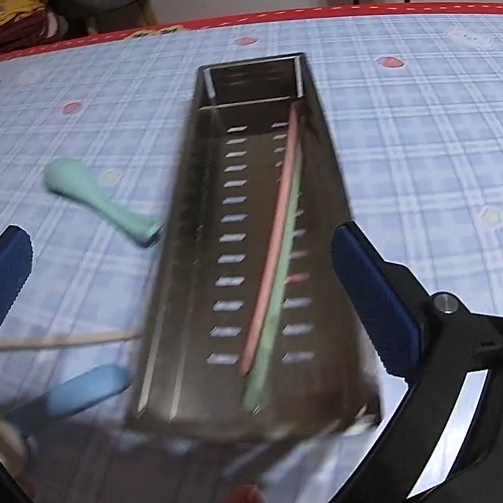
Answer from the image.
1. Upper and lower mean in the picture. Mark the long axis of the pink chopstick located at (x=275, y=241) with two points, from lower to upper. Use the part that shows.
(x=243, y=375) and (x=296, y=103)
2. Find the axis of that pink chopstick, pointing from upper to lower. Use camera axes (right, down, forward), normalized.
[-0.19, 0.83, -0.53]
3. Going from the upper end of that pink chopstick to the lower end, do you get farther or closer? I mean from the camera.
Closer.
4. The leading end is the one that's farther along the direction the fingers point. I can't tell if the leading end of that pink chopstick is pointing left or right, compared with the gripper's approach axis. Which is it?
Right.
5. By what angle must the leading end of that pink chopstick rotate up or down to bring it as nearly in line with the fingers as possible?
Turn it 25 degrees down.
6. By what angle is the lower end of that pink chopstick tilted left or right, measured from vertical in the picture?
11 degrees left.
